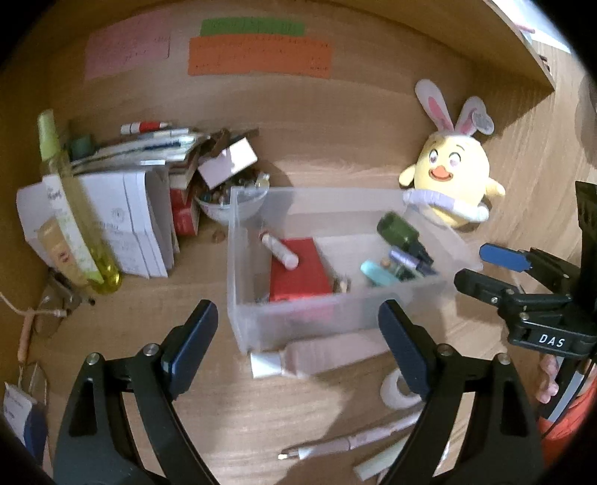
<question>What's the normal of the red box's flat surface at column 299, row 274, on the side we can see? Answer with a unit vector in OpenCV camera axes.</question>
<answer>x=0.04, y=-0.91, z=-0.40</answer>
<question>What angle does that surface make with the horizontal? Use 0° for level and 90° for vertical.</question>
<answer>17°</answer>
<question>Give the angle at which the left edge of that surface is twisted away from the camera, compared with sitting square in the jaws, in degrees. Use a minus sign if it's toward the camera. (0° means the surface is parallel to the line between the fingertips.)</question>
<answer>-2</answer>
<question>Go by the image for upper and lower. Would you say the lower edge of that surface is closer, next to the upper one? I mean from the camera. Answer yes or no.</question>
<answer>yes</answer>
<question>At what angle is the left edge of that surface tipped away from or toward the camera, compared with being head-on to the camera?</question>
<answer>4° toward</answer>
